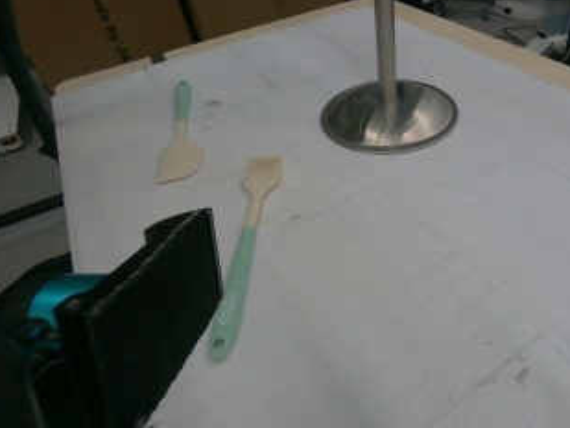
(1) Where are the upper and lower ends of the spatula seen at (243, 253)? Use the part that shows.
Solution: (267, 154) and (218, 360)
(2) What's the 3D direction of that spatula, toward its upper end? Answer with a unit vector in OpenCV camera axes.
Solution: [0.10, -0.69, 0.72]
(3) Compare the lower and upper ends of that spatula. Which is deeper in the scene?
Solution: The upper end
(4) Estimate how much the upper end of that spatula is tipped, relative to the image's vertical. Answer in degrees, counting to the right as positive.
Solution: 13
